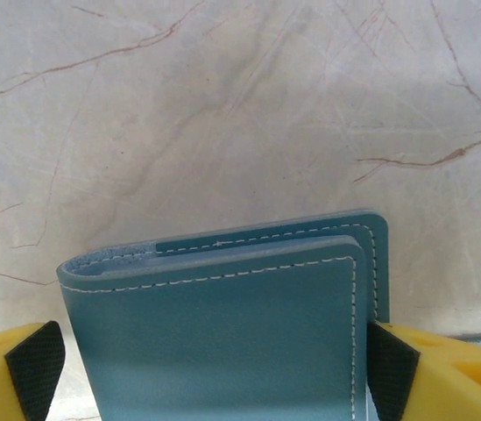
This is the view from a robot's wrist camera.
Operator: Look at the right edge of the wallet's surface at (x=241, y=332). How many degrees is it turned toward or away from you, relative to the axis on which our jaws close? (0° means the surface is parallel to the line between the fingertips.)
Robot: 0 degrees
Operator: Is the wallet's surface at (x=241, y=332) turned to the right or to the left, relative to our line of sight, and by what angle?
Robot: 6 degrees right
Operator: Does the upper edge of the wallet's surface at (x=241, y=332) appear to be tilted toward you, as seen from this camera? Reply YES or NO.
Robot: YES
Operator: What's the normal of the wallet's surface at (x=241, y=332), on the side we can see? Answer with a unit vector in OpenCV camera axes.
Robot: x=0.09, y=0.28, z=-0.96
